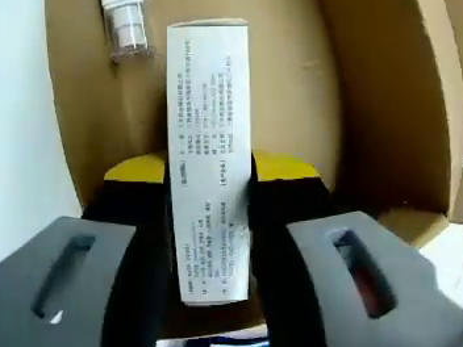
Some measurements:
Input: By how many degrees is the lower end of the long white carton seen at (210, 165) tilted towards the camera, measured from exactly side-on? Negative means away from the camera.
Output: -21
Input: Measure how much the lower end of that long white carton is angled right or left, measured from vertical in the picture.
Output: 4 degrees right.
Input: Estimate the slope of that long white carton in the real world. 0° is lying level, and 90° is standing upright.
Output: 2 degrees.
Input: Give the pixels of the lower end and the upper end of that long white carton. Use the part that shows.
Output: (220, 306) and (202, 20)
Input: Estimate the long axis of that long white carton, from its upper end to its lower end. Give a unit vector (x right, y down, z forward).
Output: [0.05, 0.95, 0.31]
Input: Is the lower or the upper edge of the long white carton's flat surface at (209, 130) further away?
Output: Lower.
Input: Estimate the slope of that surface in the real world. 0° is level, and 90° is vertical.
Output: 3 degrees.
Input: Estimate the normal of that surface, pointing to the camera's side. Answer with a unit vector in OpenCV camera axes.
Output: [0.10, 0.31, -0.94]
